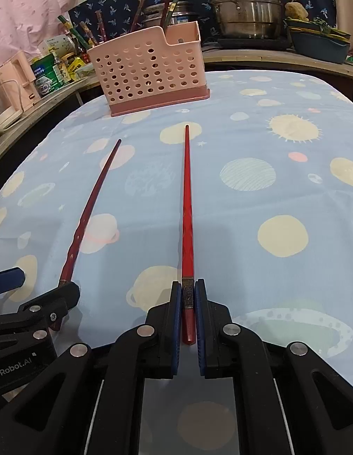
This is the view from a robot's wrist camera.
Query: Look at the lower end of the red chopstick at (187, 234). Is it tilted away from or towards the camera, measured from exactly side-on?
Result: towards the camera
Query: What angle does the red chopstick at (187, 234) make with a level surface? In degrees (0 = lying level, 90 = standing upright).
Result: 0°
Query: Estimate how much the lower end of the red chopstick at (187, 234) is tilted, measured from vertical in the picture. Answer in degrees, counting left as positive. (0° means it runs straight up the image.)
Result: 0
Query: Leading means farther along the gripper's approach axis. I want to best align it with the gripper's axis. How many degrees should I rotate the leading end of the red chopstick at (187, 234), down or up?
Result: turn it down by 39°
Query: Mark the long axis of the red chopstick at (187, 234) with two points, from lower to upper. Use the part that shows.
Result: (188, 344) and (187, 125)
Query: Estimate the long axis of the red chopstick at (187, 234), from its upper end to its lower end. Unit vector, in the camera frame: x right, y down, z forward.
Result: x=-0.03, y=0.79, z=-0.61
